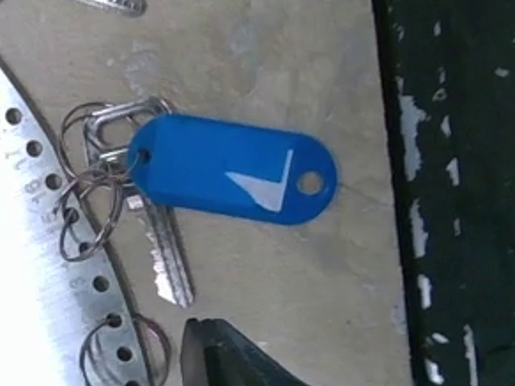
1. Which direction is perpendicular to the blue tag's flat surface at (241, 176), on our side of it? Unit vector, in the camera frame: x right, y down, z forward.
(0.07, 0.19, -0.98)
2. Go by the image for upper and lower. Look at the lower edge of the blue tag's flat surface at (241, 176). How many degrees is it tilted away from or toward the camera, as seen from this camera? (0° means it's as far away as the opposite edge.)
Away from the camera by 10°.
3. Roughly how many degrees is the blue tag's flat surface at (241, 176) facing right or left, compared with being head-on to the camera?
Right by 3°.
